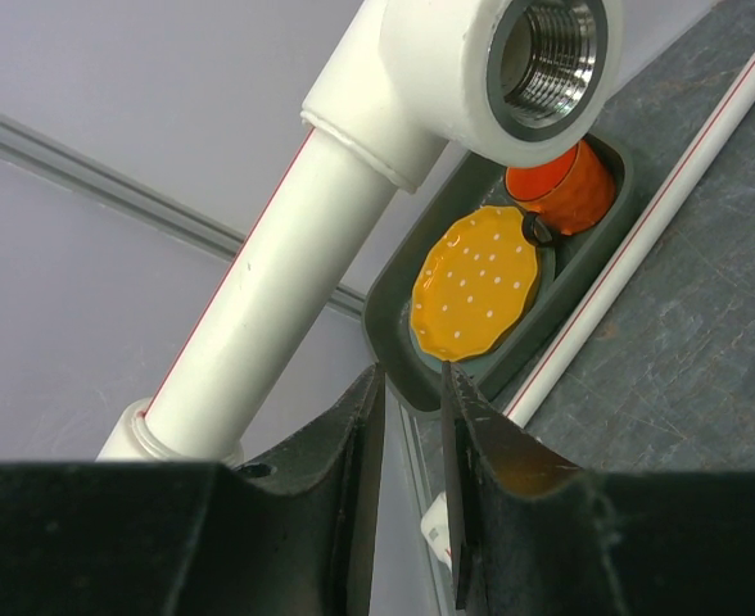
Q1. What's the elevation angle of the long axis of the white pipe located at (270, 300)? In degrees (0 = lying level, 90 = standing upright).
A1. 1°

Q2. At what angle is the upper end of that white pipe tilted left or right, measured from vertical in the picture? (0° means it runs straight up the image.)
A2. 31° right

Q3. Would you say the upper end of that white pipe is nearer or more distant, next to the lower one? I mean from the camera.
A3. Nearer

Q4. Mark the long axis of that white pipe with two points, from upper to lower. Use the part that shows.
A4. (359, 155) and (174, 457)

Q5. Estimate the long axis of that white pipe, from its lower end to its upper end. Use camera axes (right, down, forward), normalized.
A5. [0.53, -0.83, -0.14]

